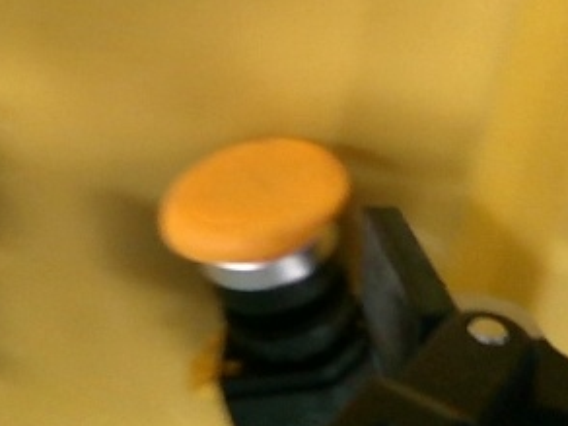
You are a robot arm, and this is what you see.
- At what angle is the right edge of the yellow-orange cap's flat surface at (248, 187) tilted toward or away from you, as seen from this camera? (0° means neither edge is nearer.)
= Toward me by 7°
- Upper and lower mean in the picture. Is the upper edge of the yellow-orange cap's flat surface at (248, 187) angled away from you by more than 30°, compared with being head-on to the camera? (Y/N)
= Y
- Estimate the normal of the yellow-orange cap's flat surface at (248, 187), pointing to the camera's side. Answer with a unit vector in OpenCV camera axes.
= (-0.06, -0.72, -0.69)
